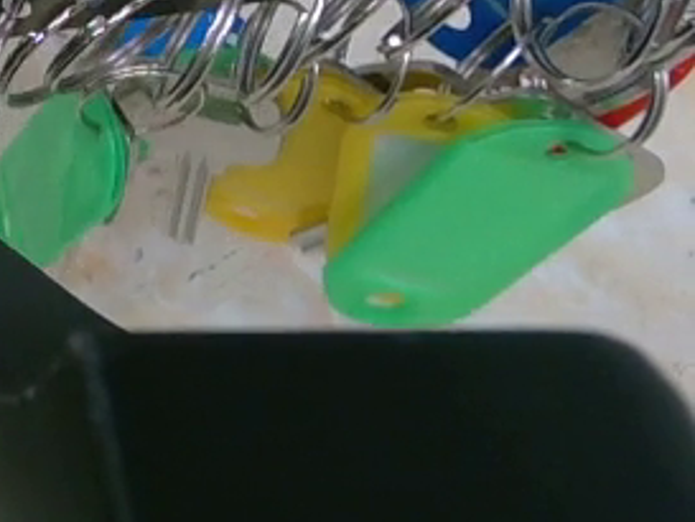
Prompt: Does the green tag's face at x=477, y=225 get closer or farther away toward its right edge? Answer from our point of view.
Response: Farther away.

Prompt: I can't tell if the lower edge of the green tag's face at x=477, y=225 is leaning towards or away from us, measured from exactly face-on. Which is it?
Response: Away from us.

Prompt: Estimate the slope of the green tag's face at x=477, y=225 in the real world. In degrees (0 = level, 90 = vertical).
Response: 75 degrees.

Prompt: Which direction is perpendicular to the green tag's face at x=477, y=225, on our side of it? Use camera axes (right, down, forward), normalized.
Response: [0.13, 0.78, -0.62]

